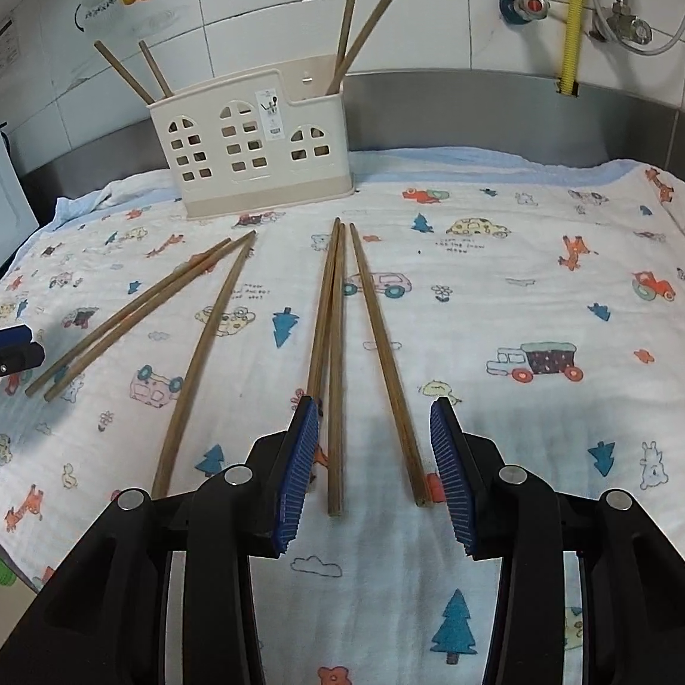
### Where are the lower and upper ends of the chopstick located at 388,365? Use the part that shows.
424,506 and 351,223

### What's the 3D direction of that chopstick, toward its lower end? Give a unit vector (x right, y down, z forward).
(0.12, 0.74, -0.67)

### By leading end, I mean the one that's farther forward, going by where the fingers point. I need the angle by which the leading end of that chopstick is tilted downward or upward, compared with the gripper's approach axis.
29° up

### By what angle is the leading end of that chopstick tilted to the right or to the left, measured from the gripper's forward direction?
11° left

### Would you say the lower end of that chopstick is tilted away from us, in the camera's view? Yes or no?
no

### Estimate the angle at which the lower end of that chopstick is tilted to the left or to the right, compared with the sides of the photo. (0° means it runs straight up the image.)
15° right

